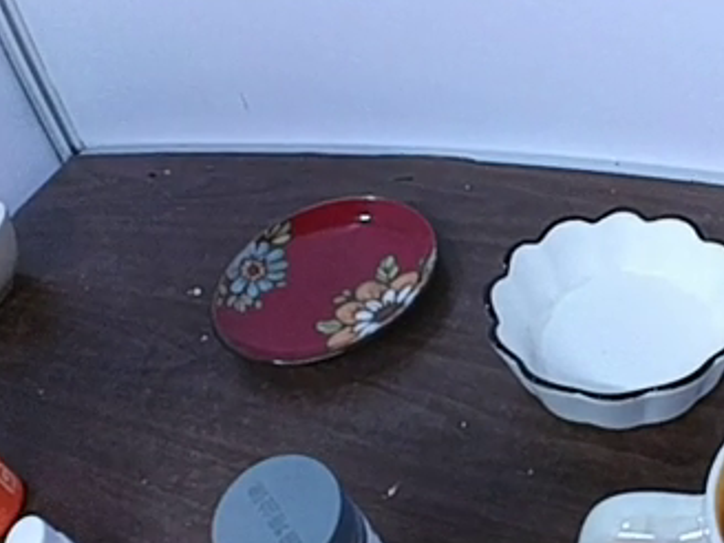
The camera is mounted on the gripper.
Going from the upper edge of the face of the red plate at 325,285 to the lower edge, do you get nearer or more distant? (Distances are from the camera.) nearer
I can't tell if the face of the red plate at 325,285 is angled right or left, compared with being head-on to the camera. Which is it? left
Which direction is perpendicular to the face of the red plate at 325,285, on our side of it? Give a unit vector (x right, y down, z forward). [-0.29, -0.73, -0.62]
